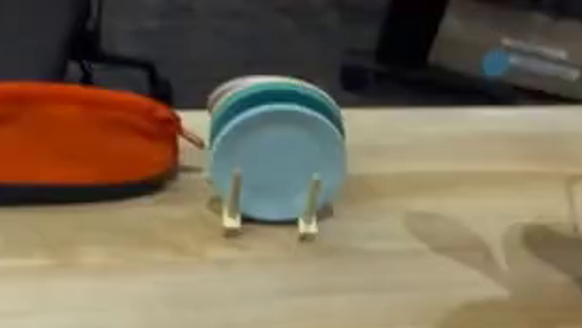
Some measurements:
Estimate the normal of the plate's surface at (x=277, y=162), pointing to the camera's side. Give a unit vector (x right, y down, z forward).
[0.07, 0.61, -0.79]

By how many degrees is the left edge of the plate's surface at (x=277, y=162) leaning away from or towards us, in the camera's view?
towards us by 4 deg

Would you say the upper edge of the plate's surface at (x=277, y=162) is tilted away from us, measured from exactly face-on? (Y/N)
N

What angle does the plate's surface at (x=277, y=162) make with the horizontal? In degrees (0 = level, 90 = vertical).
80 deg

